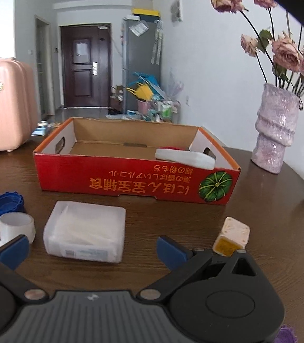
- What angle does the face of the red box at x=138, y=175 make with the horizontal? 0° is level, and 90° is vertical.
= 86 degrees
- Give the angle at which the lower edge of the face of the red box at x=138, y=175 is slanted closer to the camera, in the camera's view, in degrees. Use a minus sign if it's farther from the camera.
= -34
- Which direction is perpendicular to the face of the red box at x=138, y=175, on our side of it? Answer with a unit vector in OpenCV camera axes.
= [0.08, 0.54, -0.84]
